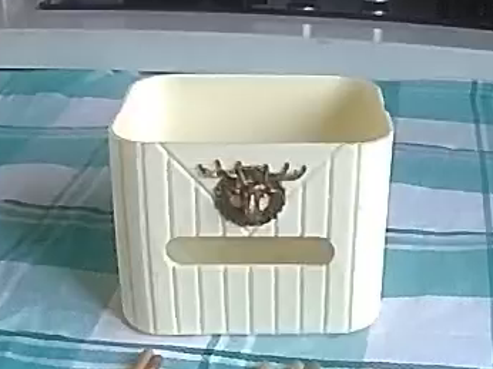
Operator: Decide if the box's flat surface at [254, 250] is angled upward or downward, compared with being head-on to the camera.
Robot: Downward
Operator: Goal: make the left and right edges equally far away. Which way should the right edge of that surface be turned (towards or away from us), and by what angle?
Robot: Turn it away from us by 1°
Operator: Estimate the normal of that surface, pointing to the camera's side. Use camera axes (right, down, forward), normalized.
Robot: x=-0.02, y=0.42, z=-0.91
